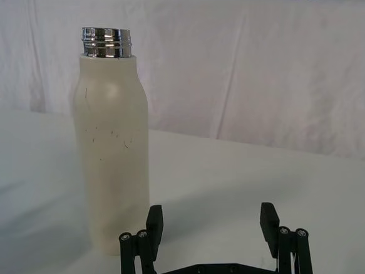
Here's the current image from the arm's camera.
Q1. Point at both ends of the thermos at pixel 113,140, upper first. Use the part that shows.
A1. 104,27 and 123,253

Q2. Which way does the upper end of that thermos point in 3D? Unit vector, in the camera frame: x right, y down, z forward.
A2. (0.00, -0.95, -0.32)

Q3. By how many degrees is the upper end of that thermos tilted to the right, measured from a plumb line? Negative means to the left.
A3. 0

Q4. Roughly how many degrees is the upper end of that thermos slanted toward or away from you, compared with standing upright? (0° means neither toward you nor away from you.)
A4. 5° away

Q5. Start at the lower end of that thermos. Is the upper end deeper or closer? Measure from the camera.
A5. closer

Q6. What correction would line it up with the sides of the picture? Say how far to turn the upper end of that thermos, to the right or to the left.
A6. turn it 5° right

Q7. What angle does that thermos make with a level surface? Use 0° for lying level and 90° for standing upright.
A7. 85°

